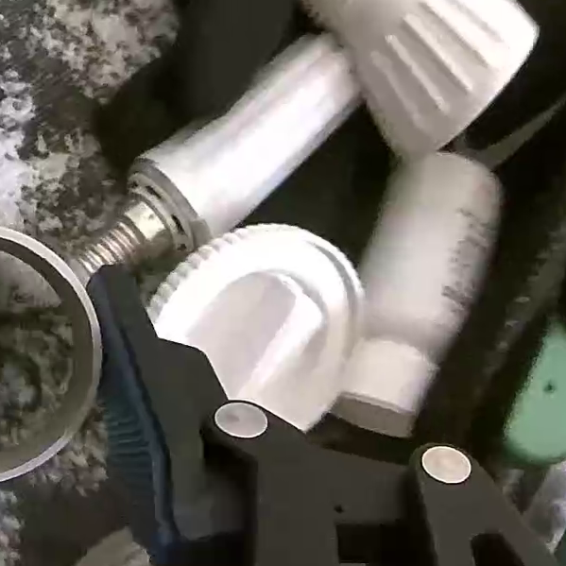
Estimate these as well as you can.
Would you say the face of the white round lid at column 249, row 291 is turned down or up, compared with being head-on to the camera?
Down.
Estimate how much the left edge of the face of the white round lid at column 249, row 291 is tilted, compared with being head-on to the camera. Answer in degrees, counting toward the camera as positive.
30
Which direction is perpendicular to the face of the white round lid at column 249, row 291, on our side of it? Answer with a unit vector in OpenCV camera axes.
[0.54, 0.17, -0.83]
